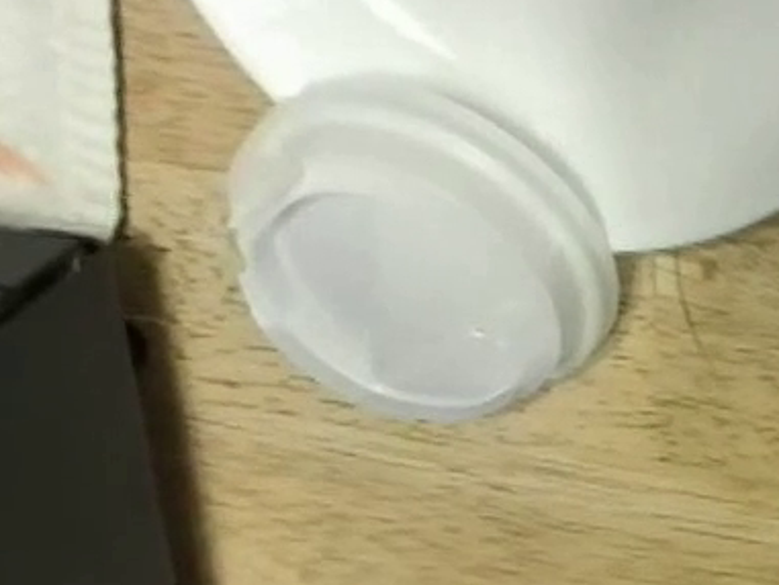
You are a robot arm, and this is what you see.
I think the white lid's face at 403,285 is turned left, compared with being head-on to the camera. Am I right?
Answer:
Yes.
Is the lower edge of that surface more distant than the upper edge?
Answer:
Yes.
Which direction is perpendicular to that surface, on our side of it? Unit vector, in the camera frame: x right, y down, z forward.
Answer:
(-0.41, 0.54, -0.73)
